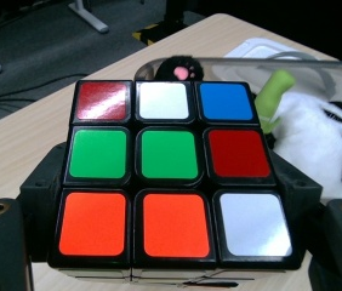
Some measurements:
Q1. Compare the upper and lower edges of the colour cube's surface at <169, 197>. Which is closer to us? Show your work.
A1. Normal (right, down, forward): x=0.11, y=-0.53, z=-0.84
Result: Lower.

